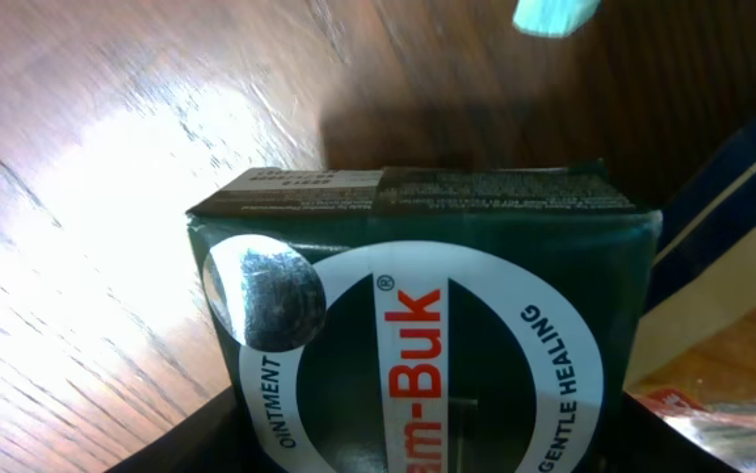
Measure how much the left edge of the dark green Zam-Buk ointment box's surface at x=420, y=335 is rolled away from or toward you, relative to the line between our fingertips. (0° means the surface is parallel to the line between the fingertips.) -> away by 3 deg
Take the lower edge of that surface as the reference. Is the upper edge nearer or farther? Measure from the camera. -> nearer
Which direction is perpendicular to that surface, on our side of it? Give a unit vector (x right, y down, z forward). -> x=-0.15, y=0.35, z=-0.93
